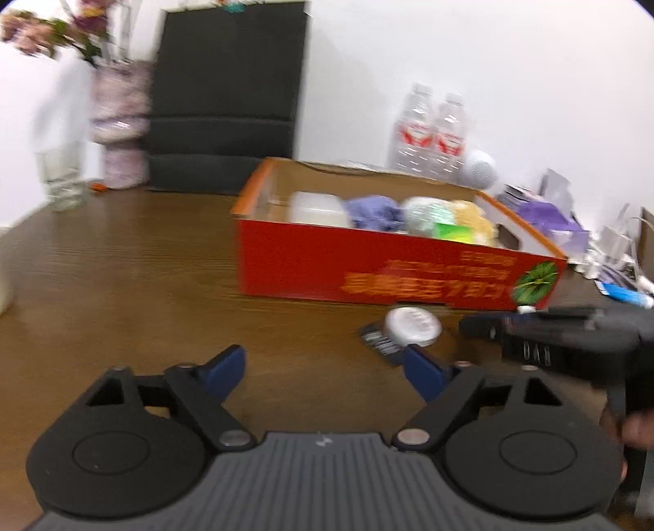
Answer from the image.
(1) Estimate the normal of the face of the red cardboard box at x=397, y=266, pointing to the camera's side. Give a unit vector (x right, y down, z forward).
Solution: [0.05, 0.55, -0.83]
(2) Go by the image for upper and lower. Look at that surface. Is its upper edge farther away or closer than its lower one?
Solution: Closer.
